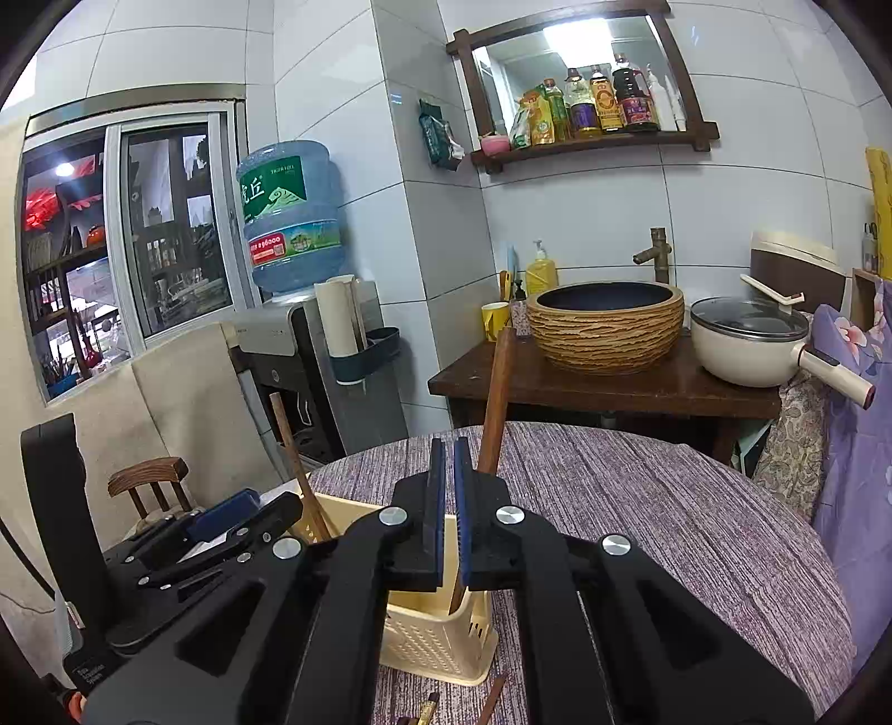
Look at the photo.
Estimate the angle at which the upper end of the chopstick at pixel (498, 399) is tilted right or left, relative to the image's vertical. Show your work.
Ends: upper (507, 324); lower (487, 474)
Result: right by 8 degrees
